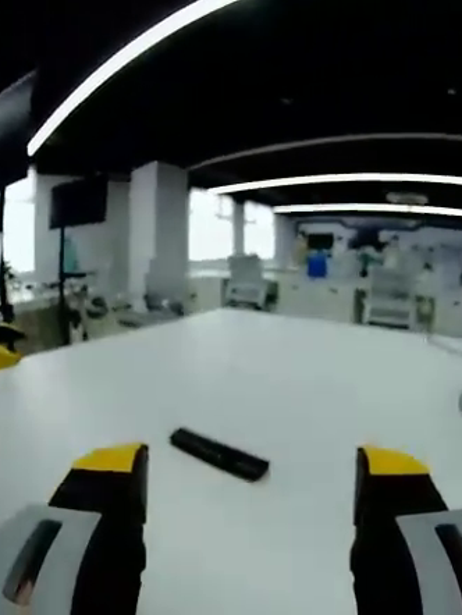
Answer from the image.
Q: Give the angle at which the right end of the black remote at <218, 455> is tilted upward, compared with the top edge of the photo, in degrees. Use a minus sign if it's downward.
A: -23
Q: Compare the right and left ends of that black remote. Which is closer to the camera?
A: Right
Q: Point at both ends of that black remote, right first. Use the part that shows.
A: <265, 473> and <172, 434>
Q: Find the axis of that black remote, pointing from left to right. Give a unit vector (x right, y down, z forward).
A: x=0.83, y=0.10, z=-0.55
